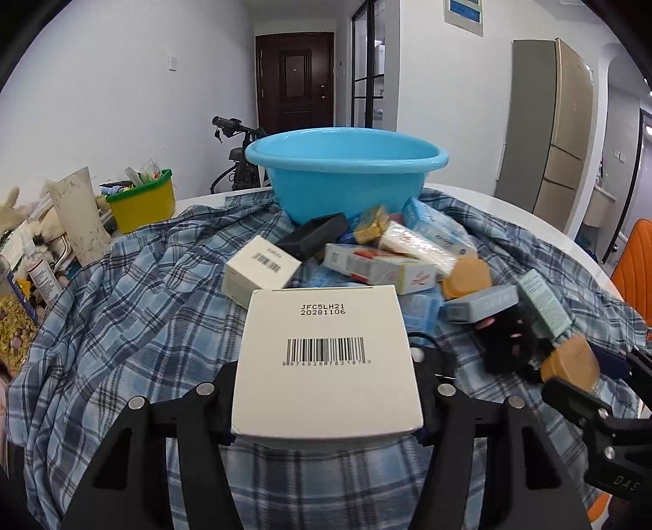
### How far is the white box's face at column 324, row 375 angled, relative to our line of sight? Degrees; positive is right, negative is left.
-1

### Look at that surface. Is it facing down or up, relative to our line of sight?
Up

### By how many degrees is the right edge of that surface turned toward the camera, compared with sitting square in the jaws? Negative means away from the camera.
1

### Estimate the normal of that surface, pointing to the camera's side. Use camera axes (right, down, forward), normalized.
x=-0.01, y=-0.70, z=-0.71

